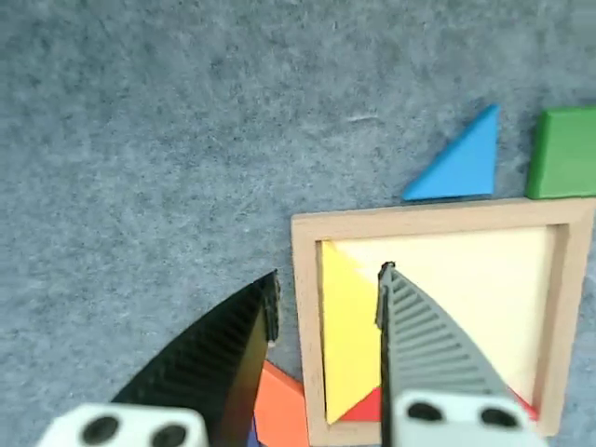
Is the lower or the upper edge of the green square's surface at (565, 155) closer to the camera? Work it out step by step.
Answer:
Normal (right, down, forward): x=-0.04, y=0.35, z=-0.94
Result: The upper edge
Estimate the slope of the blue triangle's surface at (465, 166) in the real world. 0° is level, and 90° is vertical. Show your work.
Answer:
Normal (right, down, forward): x=-0.03, y=0.31, z=-0.95
Up: x=-0.02, y=0.32, z=-0.95
Result: 1°
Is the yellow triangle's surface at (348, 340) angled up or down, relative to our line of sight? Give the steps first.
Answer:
Normal (right, down, forward): x=-0.04, y=0.32, z=-0.95
Result: Down
